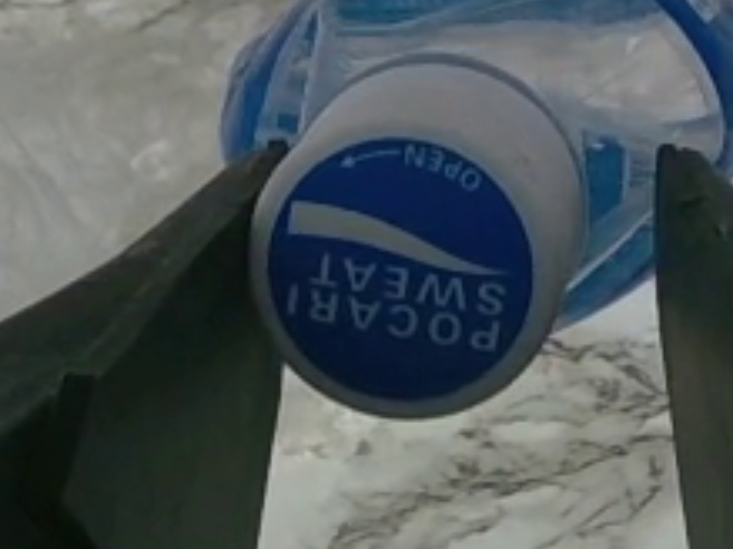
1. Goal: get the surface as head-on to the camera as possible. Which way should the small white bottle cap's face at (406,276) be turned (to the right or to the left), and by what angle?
Turn it to the right by 4°
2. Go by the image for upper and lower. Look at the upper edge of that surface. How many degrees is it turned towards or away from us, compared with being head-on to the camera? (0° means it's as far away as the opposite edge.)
Towards us by 17°
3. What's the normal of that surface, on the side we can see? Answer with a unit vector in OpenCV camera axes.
(-0.09, 0.29, -0.95)
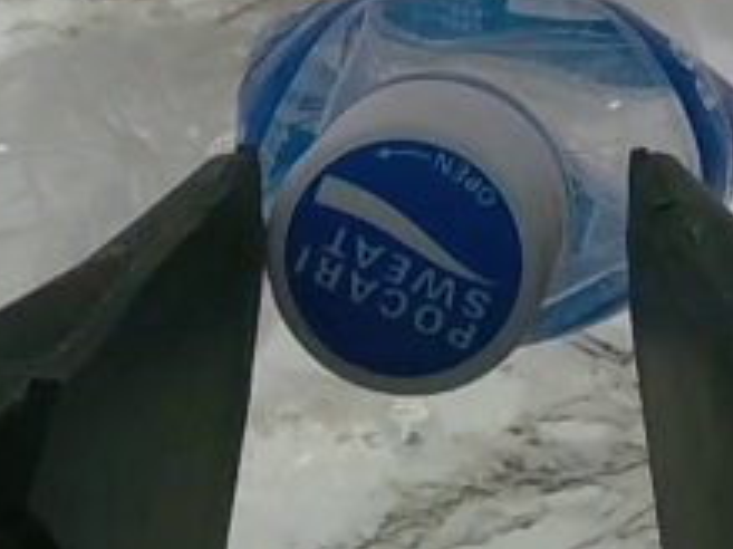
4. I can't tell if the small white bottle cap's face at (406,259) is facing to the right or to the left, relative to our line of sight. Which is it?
To the left
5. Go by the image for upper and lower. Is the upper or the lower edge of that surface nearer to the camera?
The upper edge
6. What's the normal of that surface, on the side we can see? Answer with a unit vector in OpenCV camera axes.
(-0.18, 0.21, -0.96)
